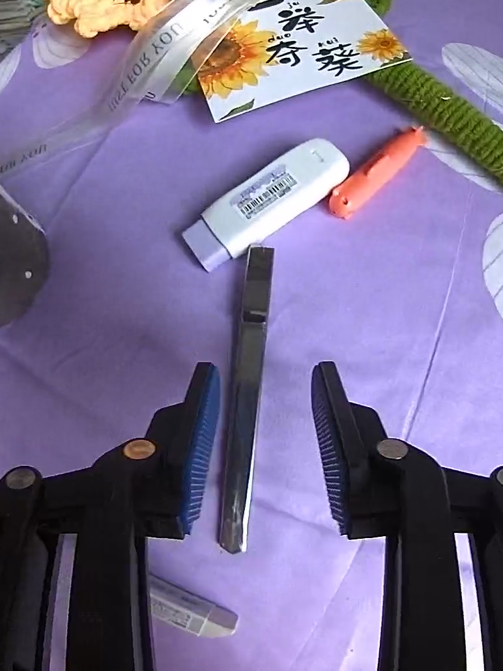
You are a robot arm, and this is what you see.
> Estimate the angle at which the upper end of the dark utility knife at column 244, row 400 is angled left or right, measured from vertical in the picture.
Right by 6°
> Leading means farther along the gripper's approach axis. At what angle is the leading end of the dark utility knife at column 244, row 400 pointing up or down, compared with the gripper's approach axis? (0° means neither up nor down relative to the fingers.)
Up by 55°
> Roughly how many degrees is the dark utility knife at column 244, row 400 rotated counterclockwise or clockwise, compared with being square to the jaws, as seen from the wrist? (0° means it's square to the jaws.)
Clockwise by 6°
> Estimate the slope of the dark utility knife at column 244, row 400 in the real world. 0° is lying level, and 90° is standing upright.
2°
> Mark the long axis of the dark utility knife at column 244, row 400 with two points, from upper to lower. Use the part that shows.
column 259, row 245 and column 229, row 553
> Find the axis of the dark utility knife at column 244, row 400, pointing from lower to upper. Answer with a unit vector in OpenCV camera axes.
(0.10, -0.98, 0.18)
